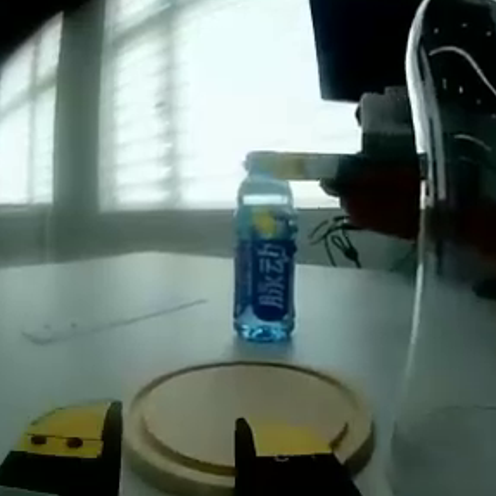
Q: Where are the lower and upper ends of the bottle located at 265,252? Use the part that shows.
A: 261,341 and 266,163
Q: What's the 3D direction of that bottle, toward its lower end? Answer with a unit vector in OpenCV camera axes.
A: [-0.02, 0.99, 0.12]
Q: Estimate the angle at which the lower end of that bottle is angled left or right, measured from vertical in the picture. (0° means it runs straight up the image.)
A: Left by 2 degrees
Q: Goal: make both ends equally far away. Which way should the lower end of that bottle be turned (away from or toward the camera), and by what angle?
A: Turn it toward the camera by 8 degrees
